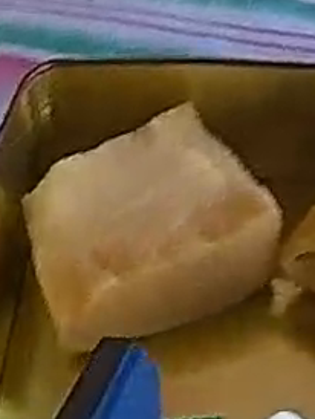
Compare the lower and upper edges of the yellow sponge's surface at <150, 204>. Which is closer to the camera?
Lower

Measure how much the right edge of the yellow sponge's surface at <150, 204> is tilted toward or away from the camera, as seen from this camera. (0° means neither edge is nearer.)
8 deg toward

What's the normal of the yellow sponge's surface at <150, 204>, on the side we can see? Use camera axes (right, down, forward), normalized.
[-0.11, -0.57, -0.81]

